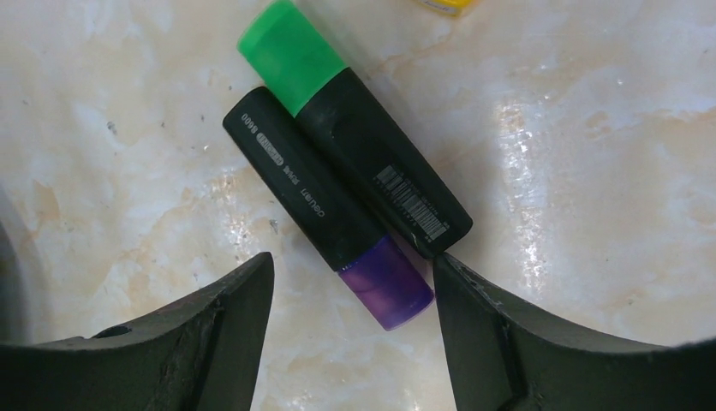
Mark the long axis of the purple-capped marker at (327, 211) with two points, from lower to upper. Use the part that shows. (410, 320) and (240, 98)
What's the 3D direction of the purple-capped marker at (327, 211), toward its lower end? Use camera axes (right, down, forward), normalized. x=0.61, y=0.79, z=-0.03
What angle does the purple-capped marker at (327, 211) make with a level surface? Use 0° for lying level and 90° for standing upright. 6°
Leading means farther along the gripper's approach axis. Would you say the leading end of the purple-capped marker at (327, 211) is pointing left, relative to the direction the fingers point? yes
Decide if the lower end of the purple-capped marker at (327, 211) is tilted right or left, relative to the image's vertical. right
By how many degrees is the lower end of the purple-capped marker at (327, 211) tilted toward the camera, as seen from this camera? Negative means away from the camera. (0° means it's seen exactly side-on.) 4
